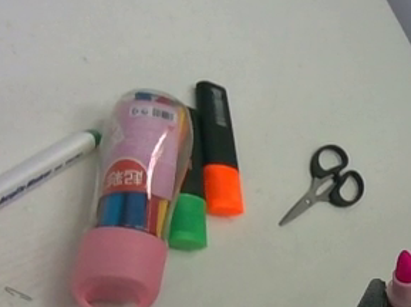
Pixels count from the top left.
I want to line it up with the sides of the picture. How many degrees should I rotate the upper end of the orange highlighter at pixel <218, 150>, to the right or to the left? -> turn it 8 deg to the right
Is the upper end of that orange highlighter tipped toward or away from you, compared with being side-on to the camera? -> away from me
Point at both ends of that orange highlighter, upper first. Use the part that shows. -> <209, 81> and <227, 216>
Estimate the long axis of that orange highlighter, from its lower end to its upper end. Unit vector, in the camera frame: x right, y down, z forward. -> [-0.08, -0.86, 0.50]
